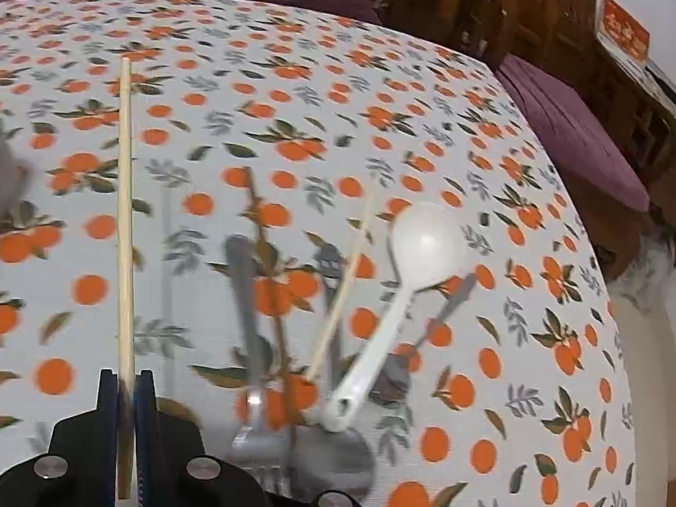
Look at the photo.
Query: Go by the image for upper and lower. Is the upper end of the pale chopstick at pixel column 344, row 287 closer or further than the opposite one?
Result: Further
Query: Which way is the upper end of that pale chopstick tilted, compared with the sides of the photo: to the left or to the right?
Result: Right
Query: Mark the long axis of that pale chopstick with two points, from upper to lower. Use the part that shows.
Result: column 373, row 190 and column 308, row 381
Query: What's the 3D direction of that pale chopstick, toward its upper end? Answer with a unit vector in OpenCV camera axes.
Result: [0.25, -0.68, 0.69]
